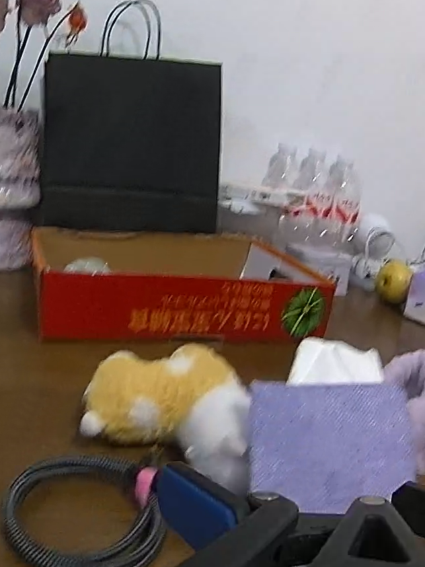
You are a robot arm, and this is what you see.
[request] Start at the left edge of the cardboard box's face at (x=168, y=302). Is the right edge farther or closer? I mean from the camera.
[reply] farther
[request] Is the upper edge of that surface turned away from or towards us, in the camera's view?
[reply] towards us
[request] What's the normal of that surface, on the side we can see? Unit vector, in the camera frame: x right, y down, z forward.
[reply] [0.35, 0.33, -0.87]
